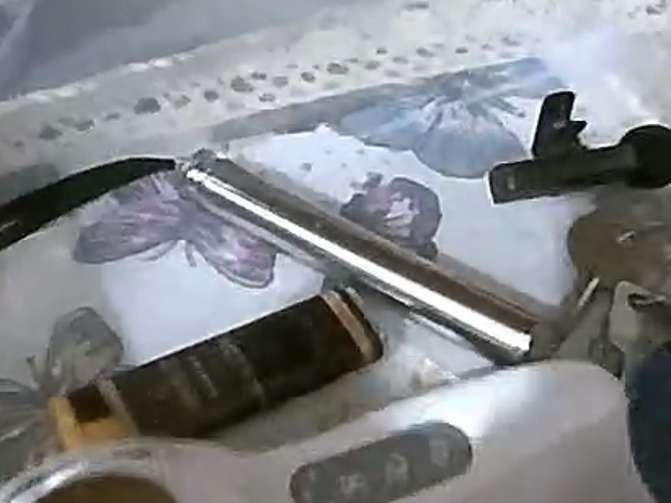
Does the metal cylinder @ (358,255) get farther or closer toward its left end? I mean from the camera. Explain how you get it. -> Ends: left (182,165); right (535,343)
Axis, right to left (right, down, forward): [-0.85, -0.44, 0.29]
Result: farther
